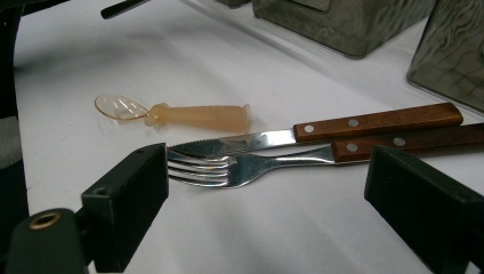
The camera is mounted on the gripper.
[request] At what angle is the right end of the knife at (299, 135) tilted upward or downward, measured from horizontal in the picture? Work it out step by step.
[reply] Ends: right (461, 112); left (171, 153)
Result: 8° up
